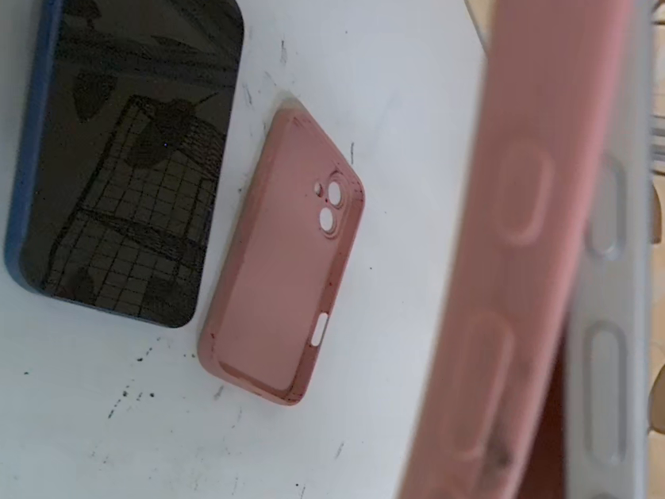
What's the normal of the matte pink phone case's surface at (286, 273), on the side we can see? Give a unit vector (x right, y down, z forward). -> [0.81, 0.07, -0.59]
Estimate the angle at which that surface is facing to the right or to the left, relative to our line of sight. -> 50 degrees right.
